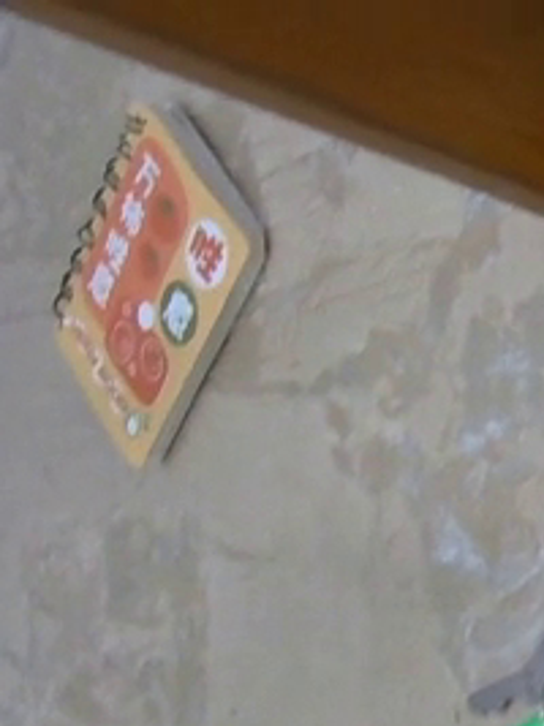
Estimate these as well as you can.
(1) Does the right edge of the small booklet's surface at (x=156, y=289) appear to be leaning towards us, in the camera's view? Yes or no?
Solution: yes
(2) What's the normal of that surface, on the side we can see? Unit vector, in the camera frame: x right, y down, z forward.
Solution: x=-0.84, y=-0.09, z=-0.54
